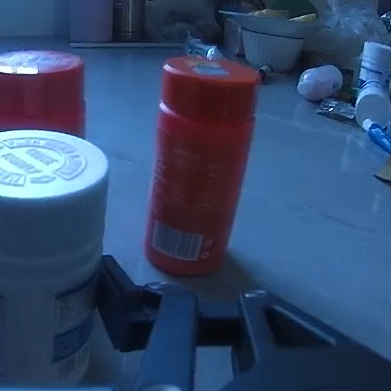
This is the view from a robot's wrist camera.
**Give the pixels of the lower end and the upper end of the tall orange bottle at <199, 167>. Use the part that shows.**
<178, 276> and <213, 58>

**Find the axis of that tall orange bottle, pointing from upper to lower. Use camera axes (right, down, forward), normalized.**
x=-0.16, y=0.89, z=0.44

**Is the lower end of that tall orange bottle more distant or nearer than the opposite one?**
more distant

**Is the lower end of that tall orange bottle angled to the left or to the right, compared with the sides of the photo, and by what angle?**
left by 9 degrees

